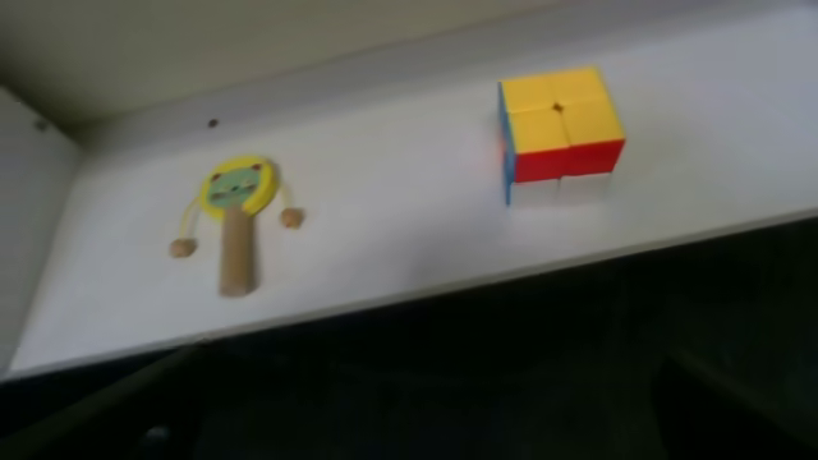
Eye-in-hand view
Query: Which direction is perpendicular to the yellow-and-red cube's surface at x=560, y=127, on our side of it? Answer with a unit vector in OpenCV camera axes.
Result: (-0.14, -0.50, -0.85)
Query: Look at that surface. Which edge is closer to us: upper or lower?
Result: the lower edge
